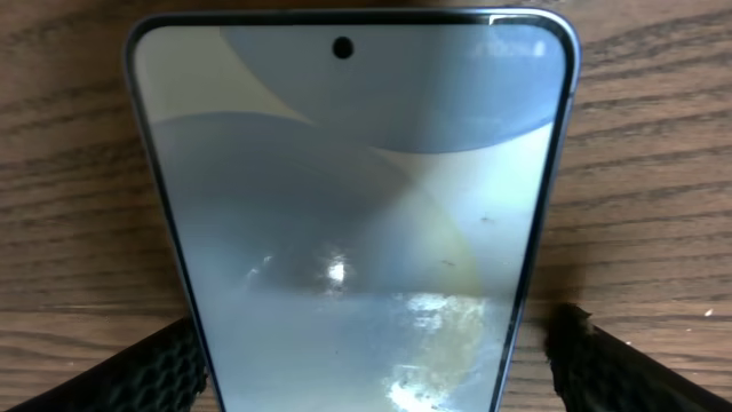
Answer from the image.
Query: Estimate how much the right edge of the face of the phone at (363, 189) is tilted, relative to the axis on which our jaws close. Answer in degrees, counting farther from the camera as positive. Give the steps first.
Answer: Normal (right, down, forward): [-0.04, 0.44, -0.90]
Line between the fingertips: [1.00, 0.01, 0.00]
Result: -2
